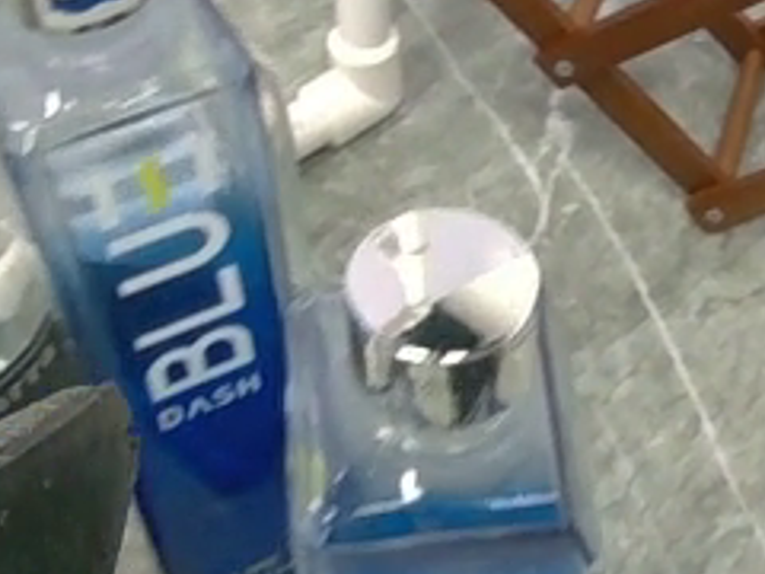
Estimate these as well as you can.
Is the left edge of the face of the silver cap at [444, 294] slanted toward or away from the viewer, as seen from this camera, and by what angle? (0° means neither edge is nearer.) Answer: 2° away from the viewer
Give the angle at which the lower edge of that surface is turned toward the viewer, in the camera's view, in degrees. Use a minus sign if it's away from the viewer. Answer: 35
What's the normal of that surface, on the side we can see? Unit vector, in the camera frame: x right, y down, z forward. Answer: (-0.07, -0.57, -0.82)
